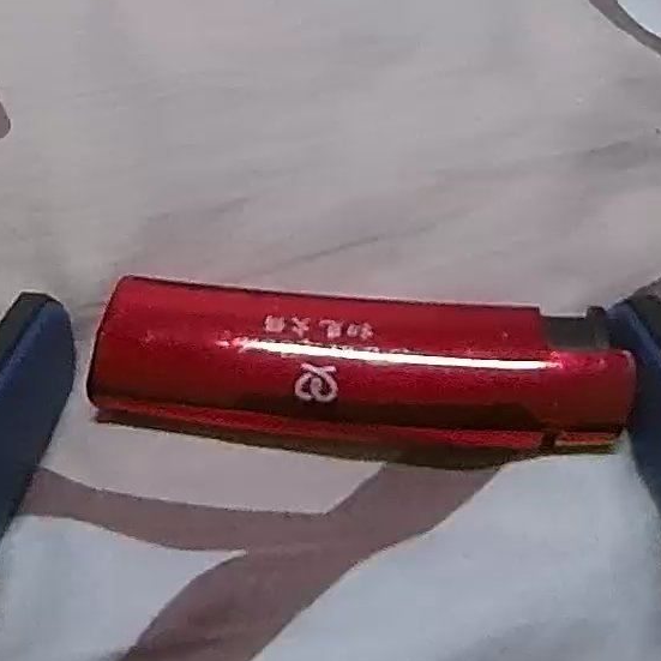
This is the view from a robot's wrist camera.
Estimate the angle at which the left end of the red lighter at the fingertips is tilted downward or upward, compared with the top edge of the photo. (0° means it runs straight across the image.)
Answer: up by 6°
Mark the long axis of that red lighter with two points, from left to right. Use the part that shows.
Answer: (91, 338) and (635, 391)
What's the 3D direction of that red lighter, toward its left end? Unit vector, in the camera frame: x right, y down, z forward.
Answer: [-0.99, -0.11, 0.03]
